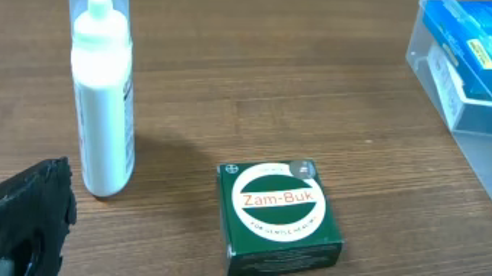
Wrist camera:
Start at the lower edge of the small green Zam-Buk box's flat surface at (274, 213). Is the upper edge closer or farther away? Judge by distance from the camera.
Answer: Farther away
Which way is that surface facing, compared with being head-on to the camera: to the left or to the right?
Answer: To the right
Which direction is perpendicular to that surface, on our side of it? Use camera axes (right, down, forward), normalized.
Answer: [0.11, -0.69, -0.71]
